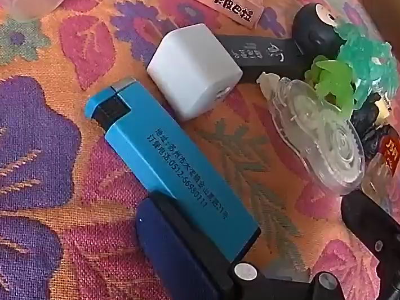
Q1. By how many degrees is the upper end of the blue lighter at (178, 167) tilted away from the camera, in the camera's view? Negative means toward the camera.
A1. -3

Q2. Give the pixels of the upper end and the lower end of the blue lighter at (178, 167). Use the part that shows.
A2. (100, 87) and (249, 250)

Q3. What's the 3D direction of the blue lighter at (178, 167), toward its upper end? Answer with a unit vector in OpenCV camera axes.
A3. [-0.71, -0.70, -0.05]

